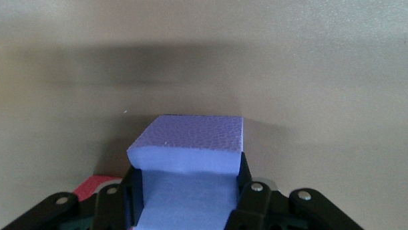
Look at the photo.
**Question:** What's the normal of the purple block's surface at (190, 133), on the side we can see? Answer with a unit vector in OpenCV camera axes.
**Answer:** (0.01, -0.95, -0.30)

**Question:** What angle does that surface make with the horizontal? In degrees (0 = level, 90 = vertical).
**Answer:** 89°

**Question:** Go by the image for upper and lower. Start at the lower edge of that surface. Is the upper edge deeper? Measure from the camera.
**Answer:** yes

